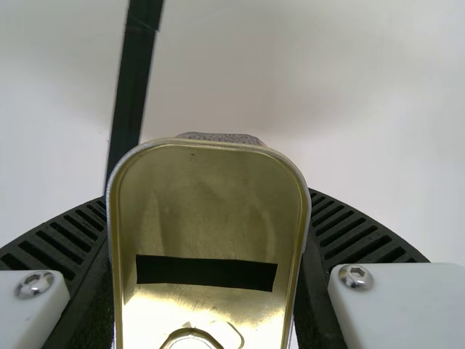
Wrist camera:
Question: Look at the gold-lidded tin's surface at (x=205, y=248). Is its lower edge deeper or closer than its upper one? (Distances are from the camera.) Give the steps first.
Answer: Normal (right, down, forward): [0.03, 0.16, -0.99]
Result: deeper

